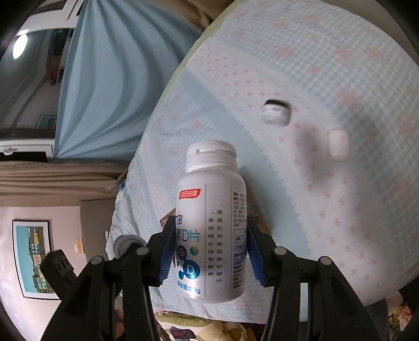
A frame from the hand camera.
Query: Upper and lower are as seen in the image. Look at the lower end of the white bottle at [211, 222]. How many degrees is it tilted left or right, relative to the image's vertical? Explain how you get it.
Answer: Ends: lower [211, 302]; upper [211, 140]
Result: 0°.
